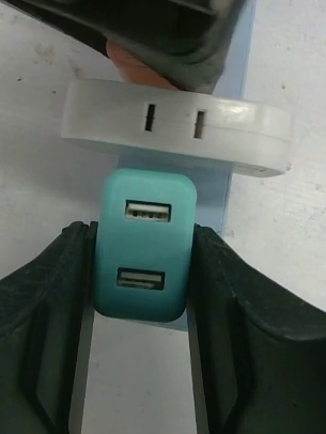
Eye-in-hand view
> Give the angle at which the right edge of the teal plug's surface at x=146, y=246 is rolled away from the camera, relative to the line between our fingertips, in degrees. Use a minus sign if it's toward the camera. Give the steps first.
Normal (right, down, forward): [0.01, 0.08, -1.00]
Line between the fingertips: [1.00, 0.00, 0.03]
Result: -1
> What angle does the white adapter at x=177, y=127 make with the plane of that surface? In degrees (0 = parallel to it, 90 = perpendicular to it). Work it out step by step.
Ends: right x=290, y=151; left x=65, y=104
Axis, left to right (right, down, forward): [0.98, 0.21, 0.01]
Other normal: [0.01, 0.08, -1.00]
Result: 1 degree
